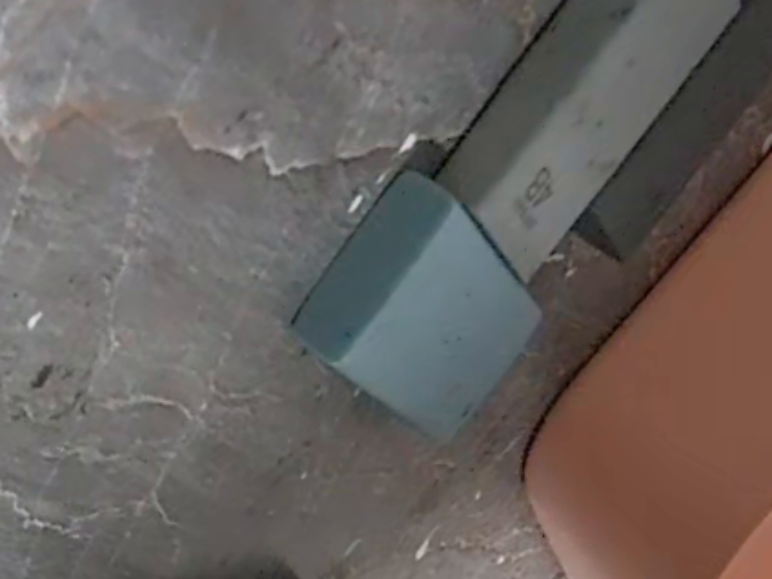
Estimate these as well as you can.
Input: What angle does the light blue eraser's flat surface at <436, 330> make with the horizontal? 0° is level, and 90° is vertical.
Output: 1 deg
